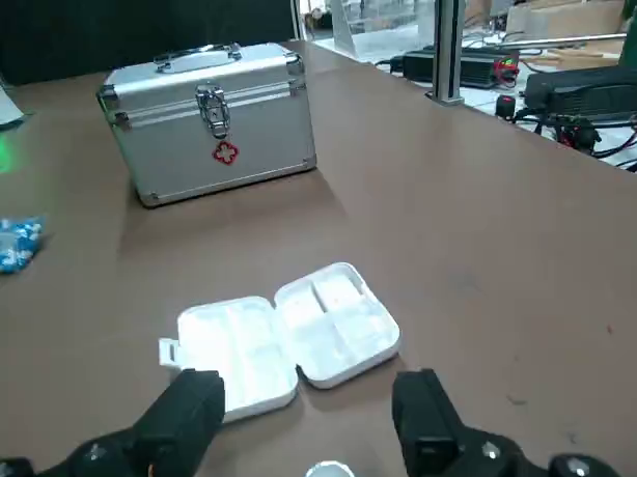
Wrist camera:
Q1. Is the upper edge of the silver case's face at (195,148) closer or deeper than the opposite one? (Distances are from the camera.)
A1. Closer

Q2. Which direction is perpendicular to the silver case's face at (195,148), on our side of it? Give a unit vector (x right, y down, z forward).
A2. (0.29, 0.50, -0.82)

